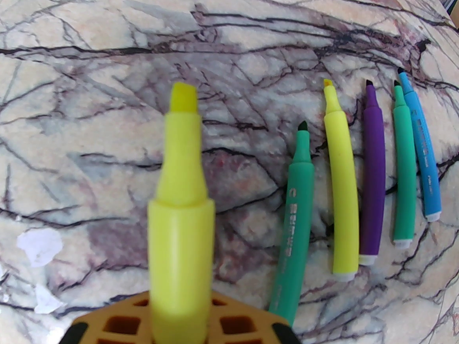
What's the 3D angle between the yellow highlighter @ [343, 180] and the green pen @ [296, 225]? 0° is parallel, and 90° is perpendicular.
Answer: 7 deg
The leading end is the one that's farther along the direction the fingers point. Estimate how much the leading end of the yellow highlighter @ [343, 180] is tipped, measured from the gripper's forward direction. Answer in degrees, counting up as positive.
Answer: 45
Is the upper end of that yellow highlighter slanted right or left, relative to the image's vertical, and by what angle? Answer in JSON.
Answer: {"direction": "left", "degrees": 6}
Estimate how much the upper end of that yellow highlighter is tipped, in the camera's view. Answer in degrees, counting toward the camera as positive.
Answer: -11
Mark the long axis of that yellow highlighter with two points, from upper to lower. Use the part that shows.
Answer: [325, 79] and [345, 281]
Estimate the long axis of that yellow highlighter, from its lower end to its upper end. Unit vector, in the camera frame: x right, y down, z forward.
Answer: x=-0.03, y=-0.97, z=0.23
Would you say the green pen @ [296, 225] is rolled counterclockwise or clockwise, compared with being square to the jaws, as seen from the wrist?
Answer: Clockwise
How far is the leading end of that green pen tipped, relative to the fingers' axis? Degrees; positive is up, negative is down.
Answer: 46
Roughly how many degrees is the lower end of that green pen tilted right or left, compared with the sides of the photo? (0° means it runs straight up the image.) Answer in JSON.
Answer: {"direction": "left", "degrees": 6}
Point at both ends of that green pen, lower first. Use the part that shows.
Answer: [278, 324] and [300, 121]
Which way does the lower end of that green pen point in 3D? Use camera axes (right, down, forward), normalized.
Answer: x=-0.10, y=0.97, z=-0.22
